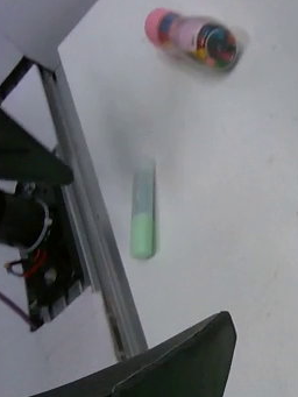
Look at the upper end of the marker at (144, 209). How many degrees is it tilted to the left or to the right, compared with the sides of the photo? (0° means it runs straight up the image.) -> 2 degrees to the right.
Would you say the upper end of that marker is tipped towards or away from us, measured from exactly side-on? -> Away from us.
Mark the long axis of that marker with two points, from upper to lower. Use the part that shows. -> (146, 159) and (142, 259)
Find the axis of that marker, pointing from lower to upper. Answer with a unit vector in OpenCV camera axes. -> (0.05, -0.82, 0.57)
